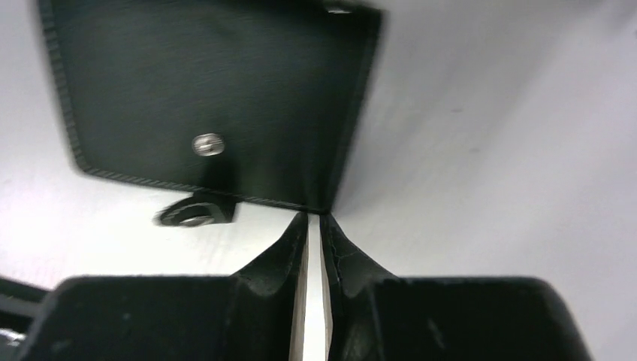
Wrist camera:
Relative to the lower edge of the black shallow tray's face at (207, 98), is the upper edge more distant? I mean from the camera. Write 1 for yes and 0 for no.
0
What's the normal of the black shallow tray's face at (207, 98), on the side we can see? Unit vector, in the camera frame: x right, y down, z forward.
(0.06, 0.56, -0.83)
